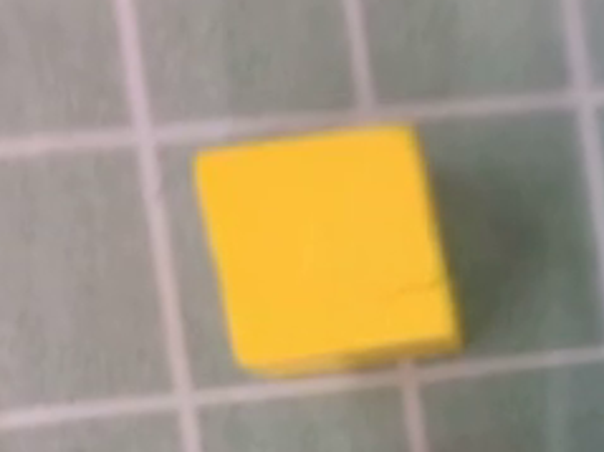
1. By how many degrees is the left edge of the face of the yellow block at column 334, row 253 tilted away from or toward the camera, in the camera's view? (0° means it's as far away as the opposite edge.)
Away from the camera by 7°.
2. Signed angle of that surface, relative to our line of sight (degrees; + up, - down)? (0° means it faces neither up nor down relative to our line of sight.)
4
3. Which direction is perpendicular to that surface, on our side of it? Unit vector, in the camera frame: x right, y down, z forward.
(-0.15, -0.08, -0.99)
